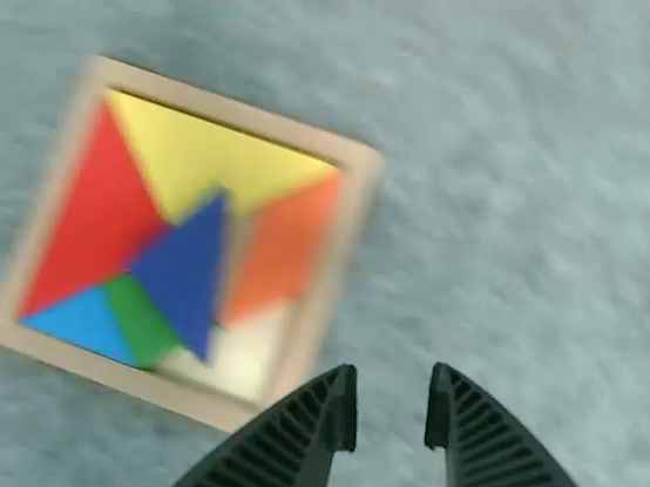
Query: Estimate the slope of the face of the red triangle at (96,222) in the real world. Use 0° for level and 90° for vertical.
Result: 3 degrees
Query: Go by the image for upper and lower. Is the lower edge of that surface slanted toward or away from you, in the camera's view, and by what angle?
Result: toward me by 15 degrees
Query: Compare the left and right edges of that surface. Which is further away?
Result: the left edge
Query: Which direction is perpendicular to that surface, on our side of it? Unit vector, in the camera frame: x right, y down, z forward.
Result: [-0.18, -0.20, -0.96]
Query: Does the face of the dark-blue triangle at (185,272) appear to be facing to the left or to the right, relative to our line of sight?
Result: to the left
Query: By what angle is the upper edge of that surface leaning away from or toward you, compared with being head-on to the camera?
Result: away from me by 6 degrees
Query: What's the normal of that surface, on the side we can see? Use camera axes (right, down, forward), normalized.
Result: [-0.12, -0.15, -0.98]
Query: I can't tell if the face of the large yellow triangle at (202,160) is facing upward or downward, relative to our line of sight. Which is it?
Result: upward
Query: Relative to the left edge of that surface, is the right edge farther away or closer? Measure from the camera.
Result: closer
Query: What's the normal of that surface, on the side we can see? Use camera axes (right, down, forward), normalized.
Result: [-0.12, -0.22, -0.97]
